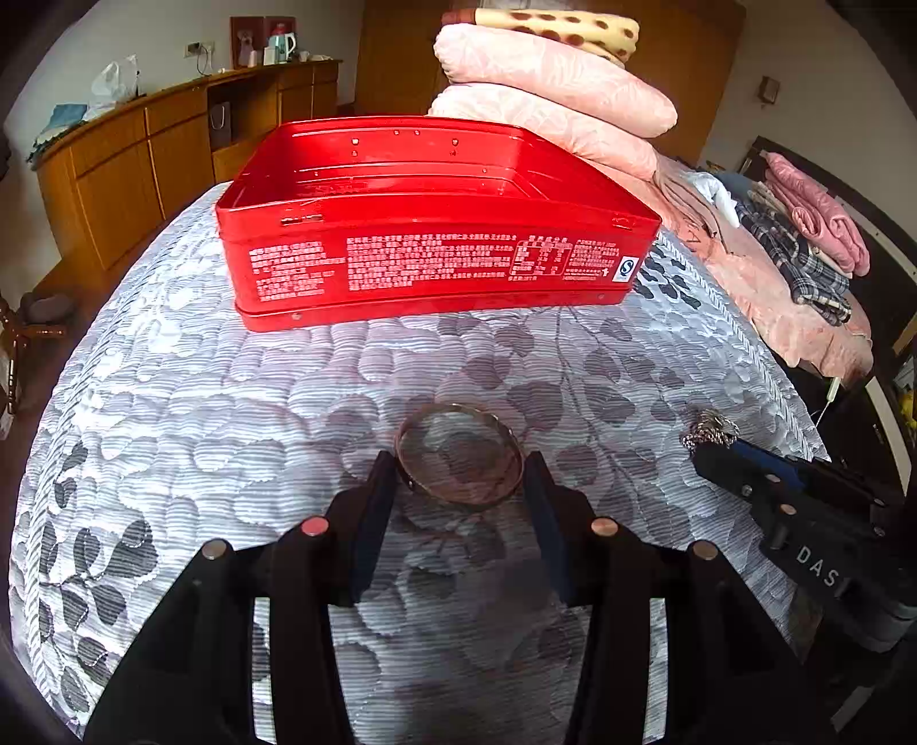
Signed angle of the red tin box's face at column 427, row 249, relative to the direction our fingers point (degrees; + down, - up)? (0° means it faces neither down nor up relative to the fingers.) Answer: 37
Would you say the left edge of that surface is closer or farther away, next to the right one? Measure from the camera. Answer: closer
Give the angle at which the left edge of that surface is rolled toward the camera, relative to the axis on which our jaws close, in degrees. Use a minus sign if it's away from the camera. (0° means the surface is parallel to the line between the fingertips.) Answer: 16
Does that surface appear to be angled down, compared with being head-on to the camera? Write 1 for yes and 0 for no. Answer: 1
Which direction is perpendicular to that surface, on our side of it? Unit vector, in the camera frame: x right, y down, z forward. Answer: [0.28, 0.76, -0.59]
